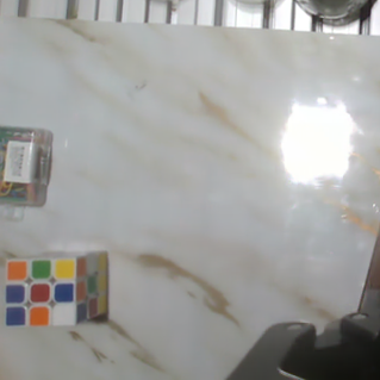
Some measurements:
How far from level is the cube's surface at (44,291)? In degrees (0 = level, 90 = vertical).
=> 4°.
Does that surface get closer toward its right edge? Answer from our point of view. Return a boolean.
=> True
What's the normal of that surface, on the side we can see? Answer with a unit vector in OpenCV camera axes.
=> (-0.25, -0.04, -0.97)
